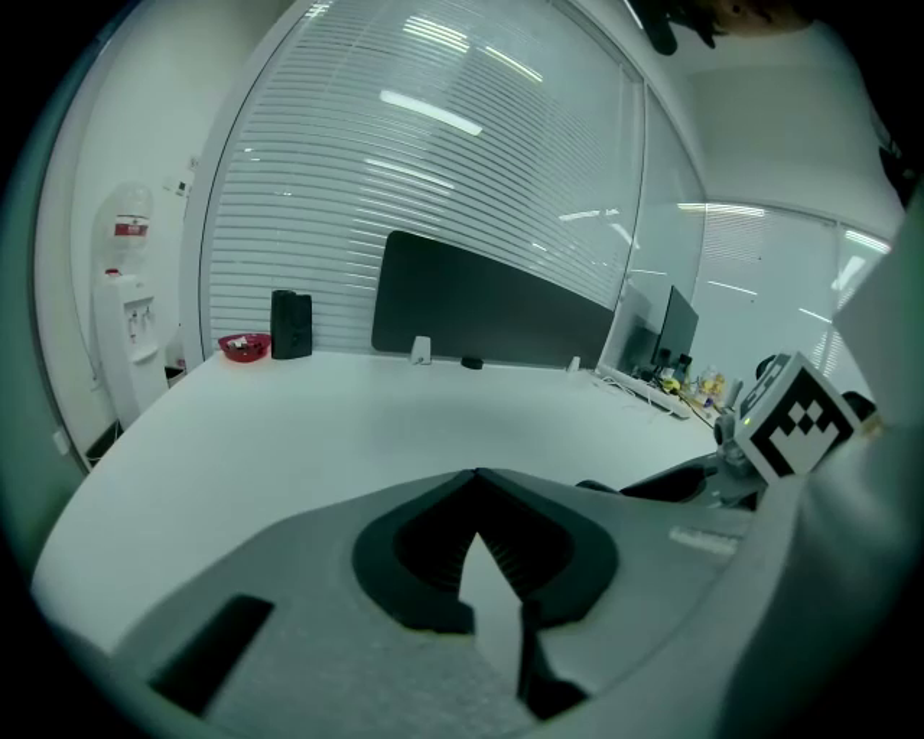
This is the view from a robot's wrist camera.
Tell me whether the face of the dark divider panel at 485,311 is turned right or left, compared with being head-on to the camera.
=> Right
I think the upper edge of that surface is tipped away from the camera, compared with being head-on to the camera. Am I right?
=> No
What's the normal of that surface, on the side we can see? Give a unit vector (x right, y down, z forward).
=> (0.39, 0.41, -0.82)
